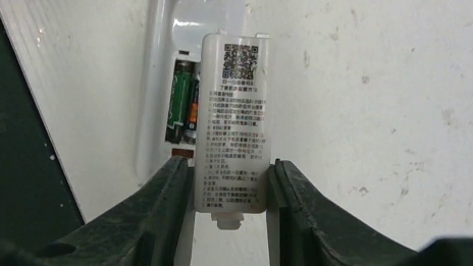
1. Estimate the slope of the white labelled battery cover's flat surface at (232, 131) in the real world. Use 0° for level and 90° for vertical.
13°
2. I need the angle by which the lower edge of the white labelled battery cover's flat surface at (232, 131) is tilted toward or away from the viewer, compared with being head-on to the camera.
4° away
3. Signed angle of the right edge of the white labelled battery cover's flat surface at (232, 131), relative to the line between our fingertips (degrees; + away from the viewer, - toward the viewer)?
8
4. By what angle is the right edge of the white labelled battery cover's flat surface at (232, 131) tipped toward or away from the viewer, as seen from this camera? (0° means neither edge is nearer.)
8° away
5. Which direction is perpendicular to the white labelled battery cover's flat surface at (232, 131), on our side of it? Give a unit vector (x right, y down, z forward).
x=0.14, y=0.08, z=-0.99
